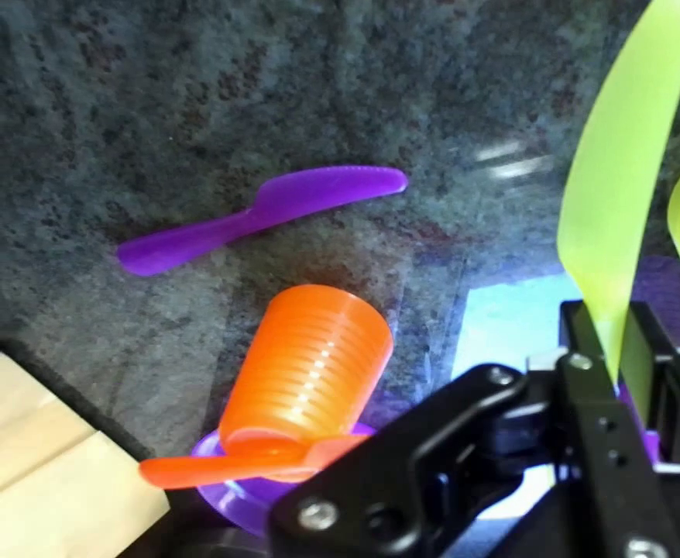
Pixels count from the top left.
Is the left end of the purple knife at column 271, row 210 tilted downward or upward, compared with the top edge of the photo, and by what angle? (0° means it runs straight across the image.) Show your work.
Ends: left column 122, row 268; right column 400, row 161
Result: 21 degrees down
